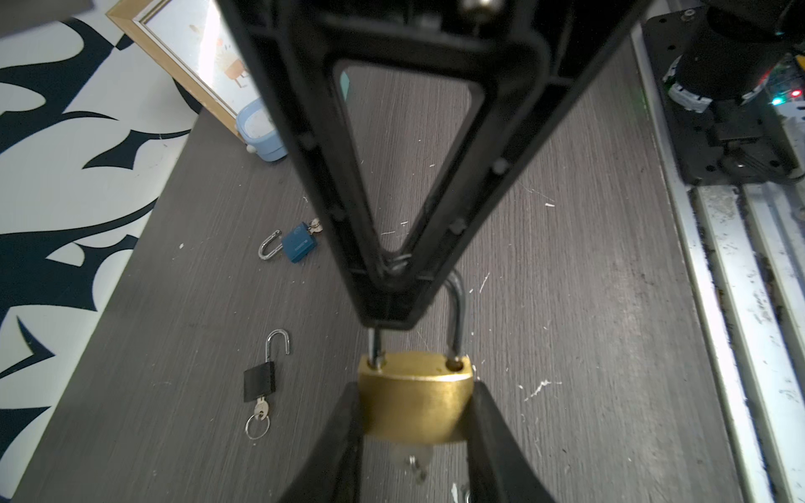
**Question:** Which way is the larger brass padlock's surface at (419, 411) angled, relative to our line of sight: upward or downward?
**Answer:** down

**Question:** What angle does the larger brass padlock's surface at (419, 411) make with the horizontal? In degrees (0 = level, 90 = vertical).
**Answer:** 43°

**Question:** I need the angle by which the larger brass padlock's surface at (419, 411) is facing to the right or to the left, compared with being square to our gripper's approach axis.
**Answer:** 3° left

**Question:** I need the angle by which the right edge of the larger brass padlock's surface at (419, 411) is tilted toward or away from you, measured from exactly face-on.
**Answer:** 1° toward

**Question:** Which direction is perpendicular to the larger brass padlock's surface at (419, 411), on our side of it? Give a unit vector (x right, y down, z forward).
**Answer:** (-0.07, 0.32, -0.94)

